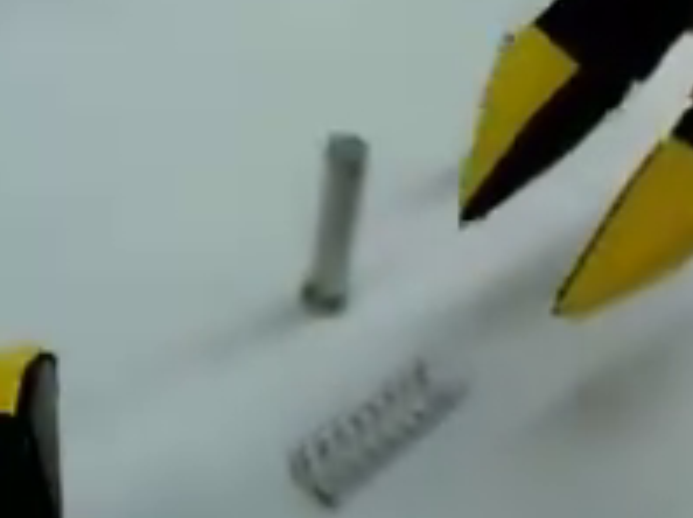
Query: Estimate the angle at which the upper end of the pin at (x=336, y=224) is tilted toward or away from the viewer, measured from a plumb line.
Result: 0 deg
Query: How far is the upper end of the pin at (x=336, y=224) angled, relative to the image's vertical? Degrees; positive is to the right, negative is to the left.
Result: 8
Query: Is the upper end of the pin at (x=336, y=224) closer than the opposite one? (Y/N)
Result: Y
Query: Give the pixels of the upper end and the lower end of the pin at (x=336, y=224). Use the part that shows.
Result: (x=349, y=133) and (x=324, y=314)
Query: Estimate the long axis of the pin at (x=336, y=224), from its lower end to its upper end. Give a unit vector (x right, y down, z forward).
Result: x=0.12, y=-0.72, z=-0.69
